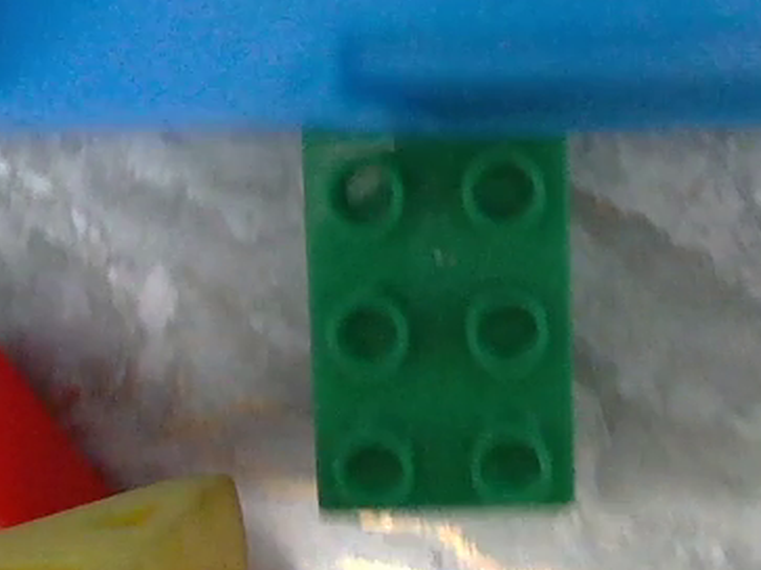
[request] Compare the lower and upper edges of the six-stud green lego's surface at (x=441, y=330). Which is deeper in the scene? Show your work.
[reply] Normal (right, down, forward): (-0.15, 0.17, -0.97)
Result: The lower edge
